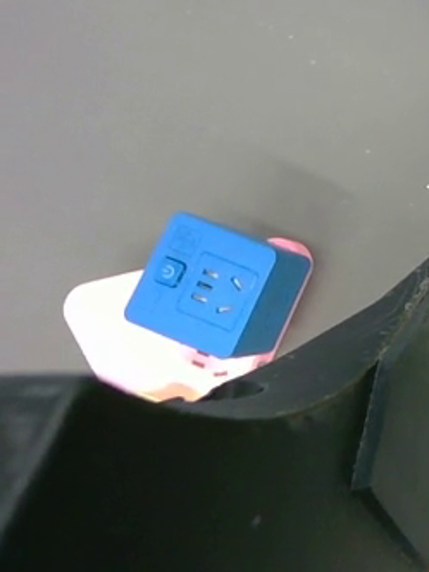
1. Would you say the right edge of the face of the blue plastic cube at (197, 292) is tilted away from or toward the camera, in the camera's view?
toward
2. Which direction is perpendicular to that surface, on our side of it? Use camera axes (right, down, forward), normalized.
[-0.39, -0.04, -0.92]
